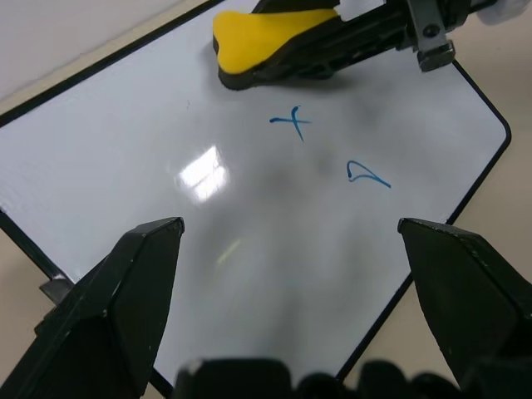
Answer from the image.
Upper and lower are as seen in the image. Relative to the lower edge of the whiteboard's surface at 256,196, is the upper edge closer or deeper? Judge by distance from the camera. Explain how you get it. Normal (right, down, forward): (0.32, -0.19, -0.93)
Result: Deeper
